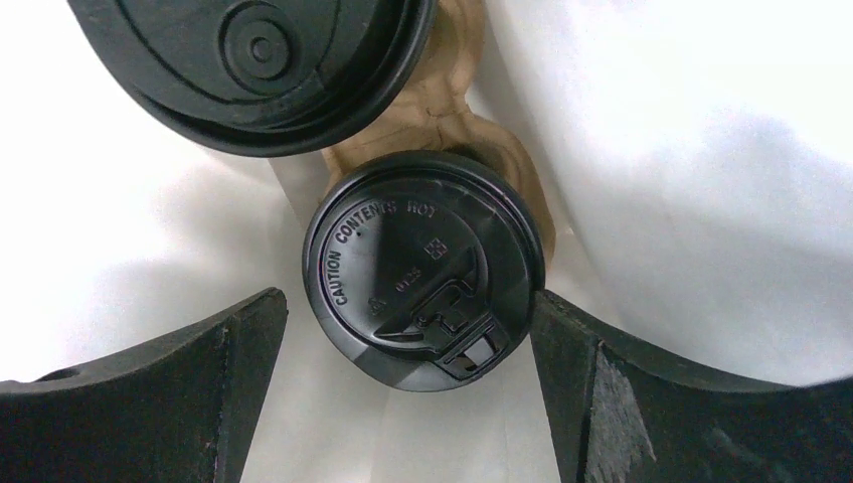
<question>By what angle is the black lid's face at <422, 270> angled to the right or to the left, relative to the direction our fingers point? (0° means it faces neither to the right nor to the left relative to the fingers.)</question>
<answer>To the left by 11°</answer>
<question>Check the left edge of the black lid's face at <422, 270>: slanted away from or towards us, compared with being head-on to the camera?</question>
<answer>Away from us</answer>
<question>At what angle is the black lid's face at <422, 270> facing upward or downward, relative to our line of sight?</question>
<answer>Downward by 18°</answer>
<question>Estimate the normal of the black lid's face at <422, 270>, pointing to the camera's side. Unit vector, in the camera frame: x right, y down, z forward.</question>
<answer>x=-0.14, y=0.24, z=-0.96</answer>
